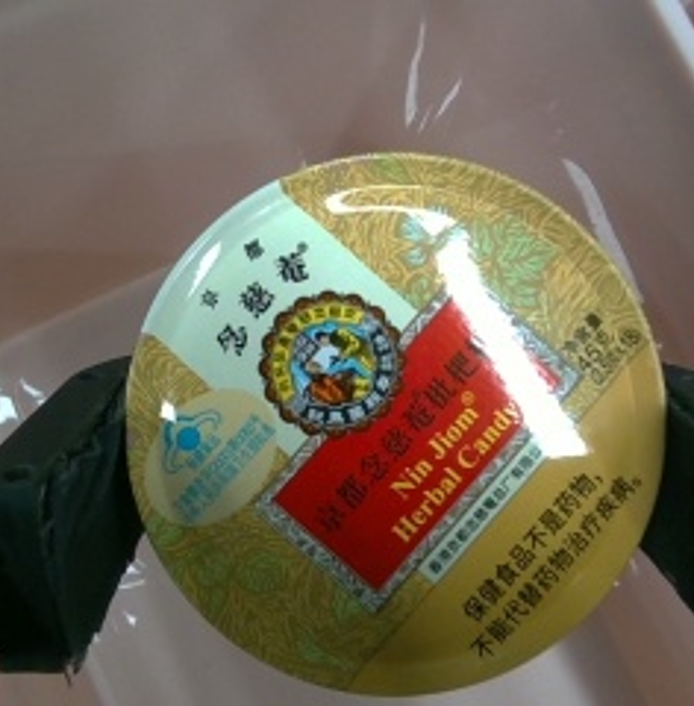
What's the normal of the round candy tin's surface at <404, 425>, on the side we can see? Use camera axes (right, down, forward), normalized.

(0.05, 0.01, -1.00)

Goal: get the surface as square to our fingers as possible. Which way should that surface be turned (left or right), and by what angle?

0 deg

